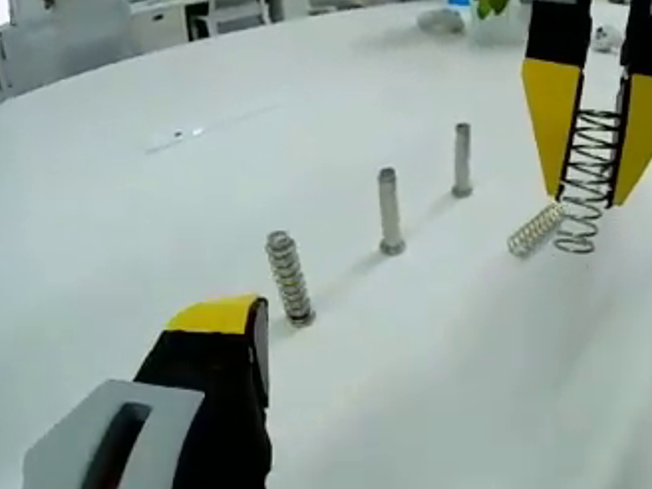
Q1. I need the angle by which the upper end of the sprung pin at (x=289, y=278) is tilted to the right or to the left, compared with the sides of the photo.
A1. 15° left

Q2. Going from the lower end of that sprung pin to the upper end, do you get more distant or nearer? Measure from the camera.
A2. nearer

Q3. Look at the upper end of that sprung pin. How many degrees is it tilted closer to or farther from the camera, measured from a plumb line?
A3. 0°

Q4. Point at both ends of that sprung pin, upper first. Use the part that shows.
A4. (x=277, y=230) and (x=303, y=326)

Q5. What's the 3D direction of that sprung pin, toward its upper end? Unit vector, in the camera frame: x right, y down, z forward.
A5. (-0.12, -0.78, -0.61)

